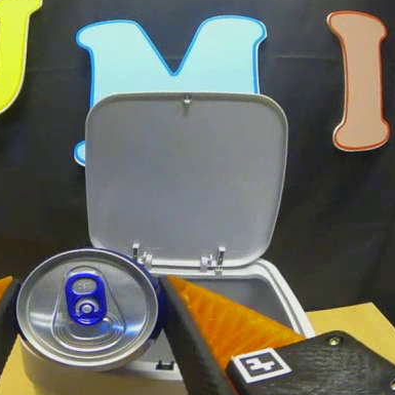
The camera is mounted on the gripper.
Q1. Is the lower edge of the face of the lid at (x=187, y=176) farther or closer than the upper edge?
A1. Farther

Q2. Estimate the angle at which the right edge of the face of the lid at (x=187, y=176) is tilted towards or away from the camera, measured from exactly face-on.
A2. 3° away

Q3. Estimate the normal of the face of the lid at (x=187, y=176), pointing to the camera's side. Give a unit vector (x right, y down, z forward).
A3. x=0.08, y=0.39, z=-0.92

